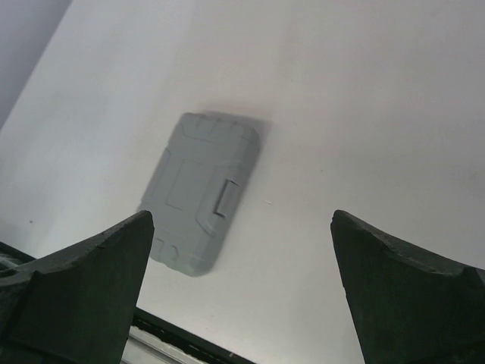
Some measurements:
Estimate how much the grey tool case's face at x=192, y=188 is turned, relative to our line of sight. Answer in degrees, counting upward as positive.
21

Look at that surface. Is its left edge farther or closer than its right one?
farther

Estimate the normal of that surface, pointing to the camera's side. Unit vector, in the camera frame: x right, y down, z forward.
(-0.35, -0.33, -0.88)

